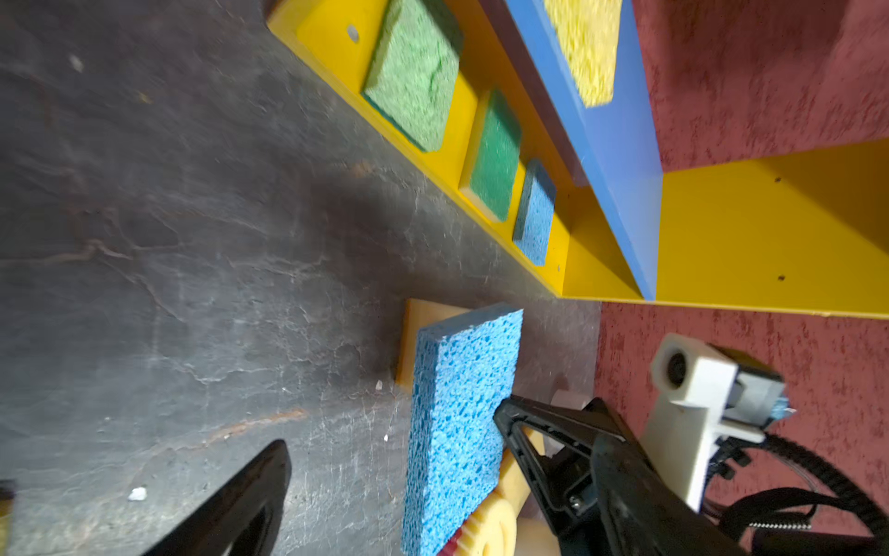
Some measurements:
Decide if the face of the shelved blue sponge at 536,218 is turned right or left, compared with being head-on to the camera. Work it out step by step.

Normal (right, down, forward): x=0.74, y=0.02, z=-0.67
Result: right

